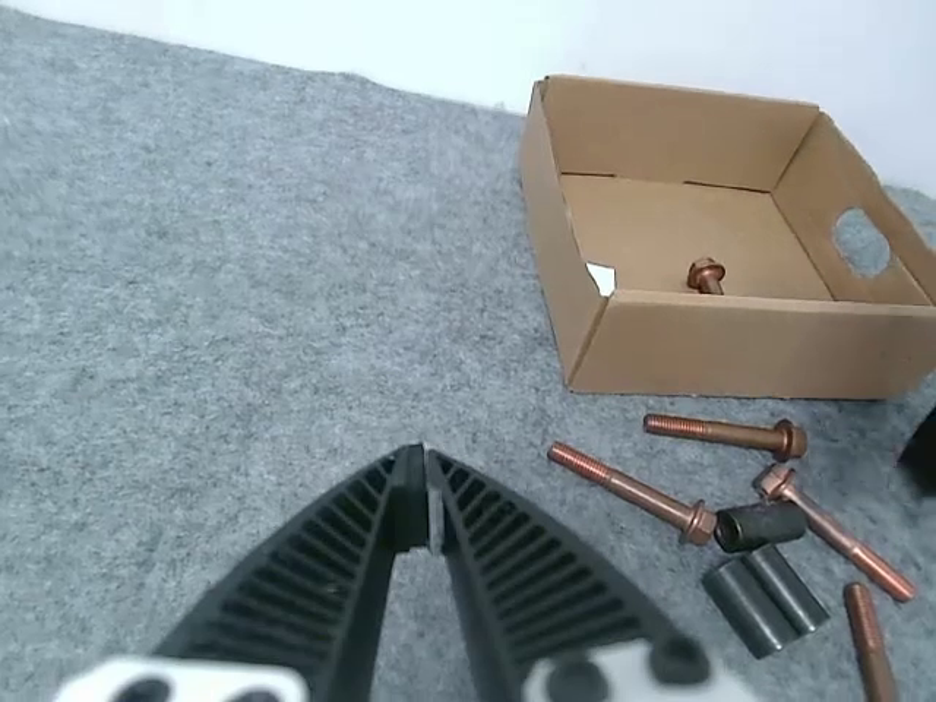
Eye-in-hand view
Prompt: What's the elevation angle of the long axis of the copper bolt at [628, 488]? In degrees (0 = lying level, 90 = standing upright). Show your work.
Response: Ends: left [549, 448]; right [712, 532]
Axis, right to left (right, down, forward): [-0.86, -0.42, 0.28]
Up: [0.17, -0.63, -0.76]
Result: 5 deg

